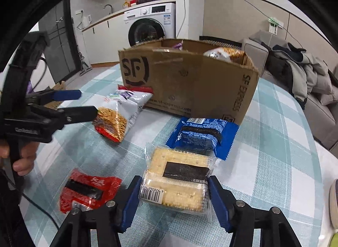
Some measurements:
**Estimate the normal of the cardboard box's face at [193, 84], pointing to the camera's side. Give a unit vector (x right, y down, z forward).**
x=-0.45, y=0.61, z=-0.65

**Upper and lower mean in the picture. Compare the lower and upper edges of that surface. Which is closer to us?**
The upper edge.

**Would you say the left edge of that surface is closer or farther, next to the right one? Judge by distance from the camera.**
Farther.

